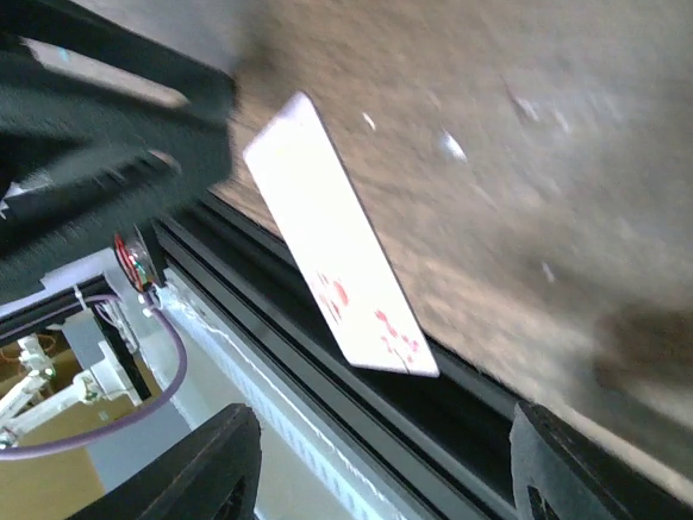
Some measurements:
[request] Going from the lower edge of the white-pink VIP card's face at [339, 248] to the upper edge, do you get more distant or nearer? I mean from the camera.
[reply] nearer
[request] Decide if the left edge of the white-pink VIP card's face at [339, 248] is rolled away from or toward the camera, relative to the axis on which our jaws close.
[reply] away
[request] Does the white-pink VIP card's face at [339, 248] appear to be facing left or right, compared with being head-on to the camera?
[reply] left
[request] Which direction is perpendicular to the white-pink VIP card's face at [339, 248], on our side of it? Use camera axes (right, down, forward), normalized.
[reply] x=-0.76, y=0.44, z=-0.49
